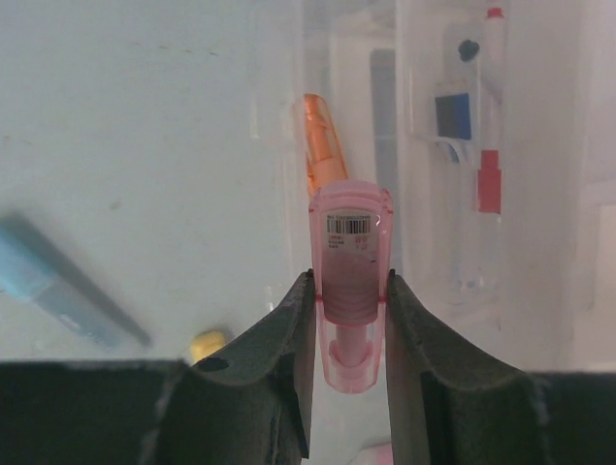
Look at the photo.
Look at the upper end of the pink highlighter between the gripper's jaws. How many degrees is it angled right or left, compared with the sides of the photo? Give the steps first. Ends: upper (348, 180); lower (351, 392)
Result: 1 deg left
